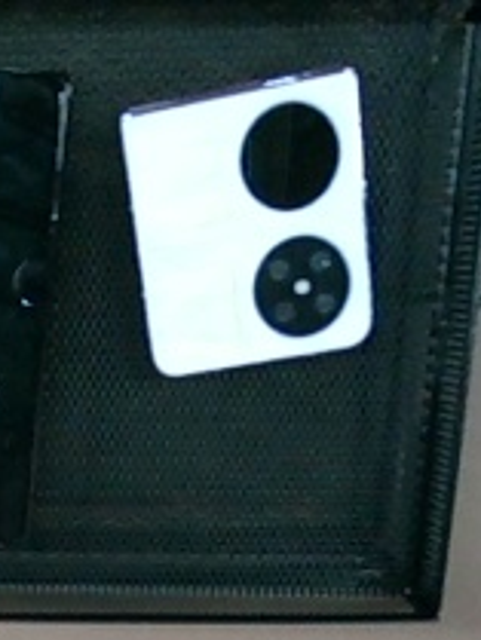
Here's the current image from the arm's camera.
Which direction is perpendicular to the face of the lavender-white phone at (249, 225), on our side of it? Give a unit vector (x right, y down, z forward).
(0.05, 0.05, -1.00)

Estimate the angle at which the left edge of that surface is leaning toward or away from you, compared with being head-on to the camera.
3 deg toward

